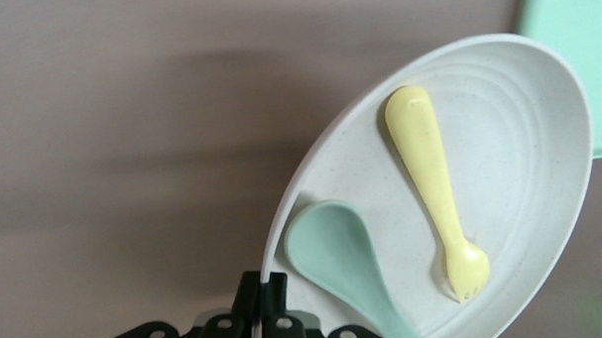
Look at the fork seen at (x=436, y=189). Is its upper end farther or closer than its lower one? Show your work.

Ends: upper (x=397, y=88); lower (x=478, y=299)
Axis, lower to upper (right, down, forward): x=-0.45, y=-0.73, z=-0.52
Result: Closer

